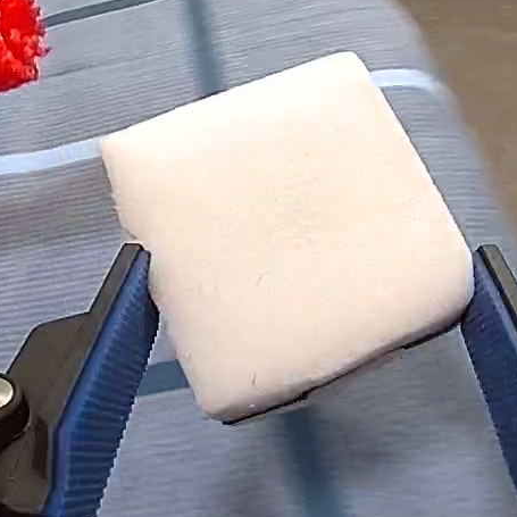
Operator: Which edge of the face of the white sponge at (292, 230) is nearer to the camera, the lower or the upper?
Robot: The lower edge
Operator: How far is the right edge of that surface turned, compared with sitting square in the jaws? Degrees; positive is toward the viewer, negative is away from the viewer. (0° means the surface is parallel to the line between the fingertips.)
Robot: 4
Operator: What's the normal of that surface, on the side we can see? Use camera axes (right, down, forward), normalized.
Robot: x=-0.12, y=-0.36, z=-0.92
